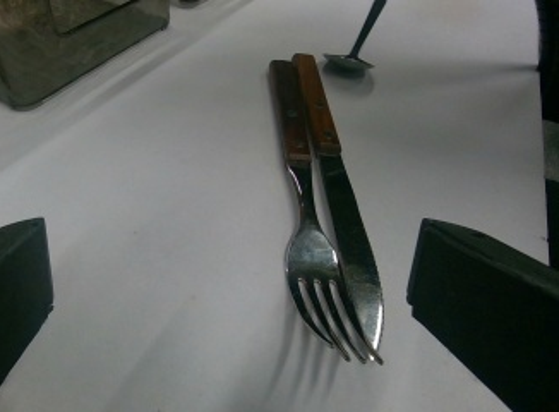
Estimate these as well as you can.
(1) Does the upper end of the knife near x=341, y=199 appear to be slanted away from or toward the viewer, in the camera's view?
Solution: away from the viewer
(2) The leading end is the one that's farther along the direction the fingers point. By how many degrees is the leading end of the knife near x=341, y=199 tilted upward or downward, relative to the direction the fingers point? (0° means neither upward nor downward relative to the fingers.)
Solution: 34° upward
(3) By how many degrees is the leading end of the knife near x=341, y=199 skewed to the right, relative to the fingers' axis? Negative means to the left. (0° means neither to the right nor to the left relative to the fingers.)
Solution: 3
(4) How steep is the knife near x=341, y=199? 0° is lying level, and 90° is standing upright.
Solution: 2°
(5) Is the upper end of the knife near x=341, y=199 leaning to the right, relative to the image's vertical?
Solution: no
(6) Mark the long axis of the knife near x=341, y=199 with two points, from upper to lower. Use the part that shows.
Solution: x=302, y=52 and x=381, y=355
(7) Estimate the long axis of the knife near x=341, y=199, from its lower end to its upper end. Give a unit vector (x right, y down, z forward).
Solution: x=-0.10, y=-0.79, z=0.61
